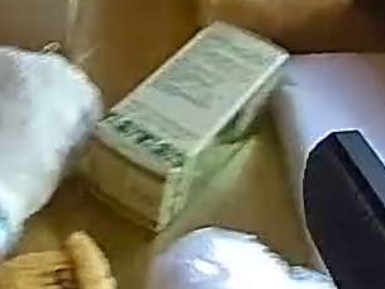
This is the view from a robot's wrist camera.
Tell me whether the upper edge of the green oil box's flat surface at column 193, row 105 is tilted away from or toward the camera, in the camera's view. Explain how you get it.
Normal (right, down, forward): [0.15, -0.64, -0.75]
Result: Away.
